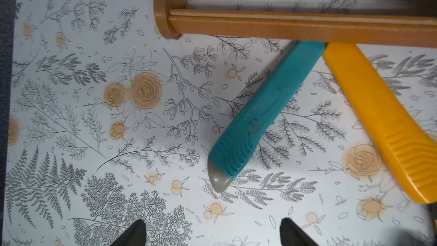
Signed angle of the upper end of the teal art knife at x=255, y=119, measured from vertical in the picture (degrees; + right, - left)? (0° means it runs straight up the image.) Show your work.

Ends: upper x=314, y=37; lower x=208, y=185
Result: 36

